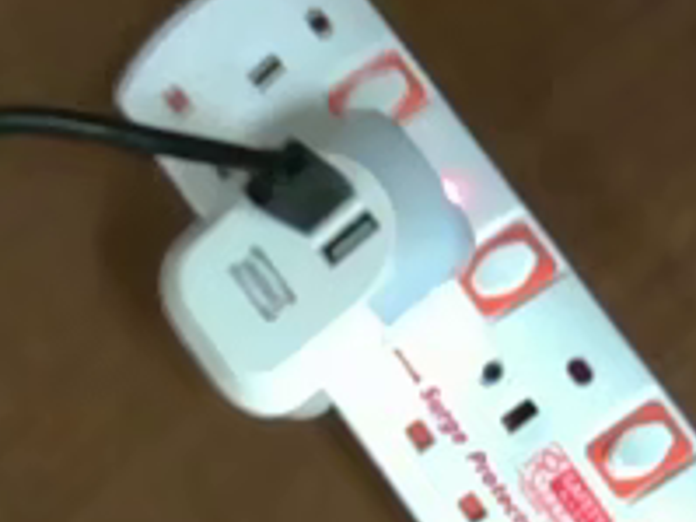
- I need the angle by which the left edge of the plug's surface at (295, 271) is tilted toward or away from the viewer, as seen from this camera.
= Away by 15 deg.
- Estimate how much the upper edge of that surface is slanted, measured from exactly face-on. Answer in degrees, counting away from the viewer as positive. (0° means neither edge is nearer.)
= 6
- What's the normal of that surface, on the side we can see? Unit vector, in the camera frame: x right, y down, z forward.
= (-0.21, -0.12, -0.97)
